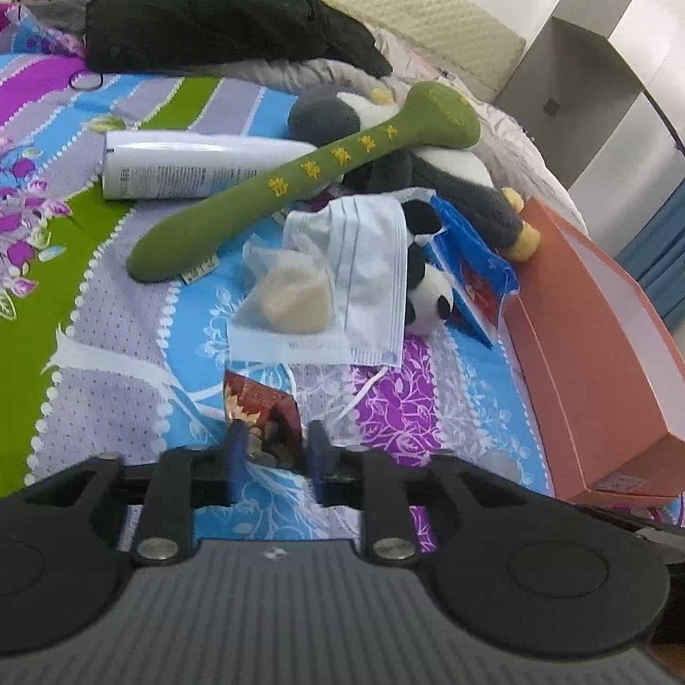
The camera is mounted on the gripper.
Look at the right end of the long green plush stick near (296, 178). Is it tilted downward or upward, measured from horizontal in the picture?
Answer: Up.
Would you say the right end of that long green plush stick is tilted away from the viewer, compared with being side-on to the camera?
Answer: Yes.
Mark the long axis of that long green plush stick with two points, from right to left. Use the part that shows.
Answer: (470, 103) and (129, 274)
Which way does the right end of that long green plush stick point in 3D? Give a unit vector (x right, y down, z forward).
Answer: [0.67, -0.57, 0.47]
